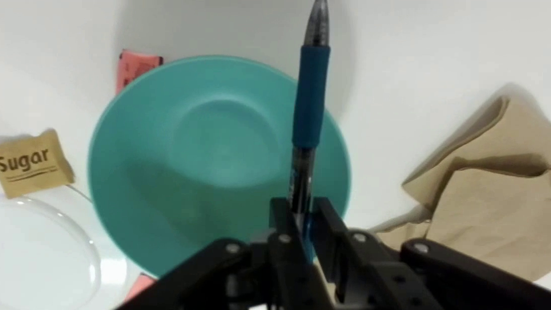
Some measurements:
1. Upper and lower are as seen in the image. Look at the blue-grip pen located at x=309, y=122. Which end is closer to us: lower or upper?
upper
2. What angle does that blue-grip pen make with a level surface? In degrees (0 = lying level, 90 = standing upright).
6°
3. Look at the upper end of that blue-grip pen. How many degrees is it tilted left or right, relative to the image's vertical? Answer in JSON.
{"direction": "right", "degrees": 7}
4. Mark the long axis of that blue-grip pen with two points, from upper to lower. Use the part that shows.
x=323, y=0 and x=295, y=232
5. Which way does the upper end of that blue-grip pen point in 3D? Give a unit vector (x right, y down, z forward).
[0.09, -0.97, -0.24]
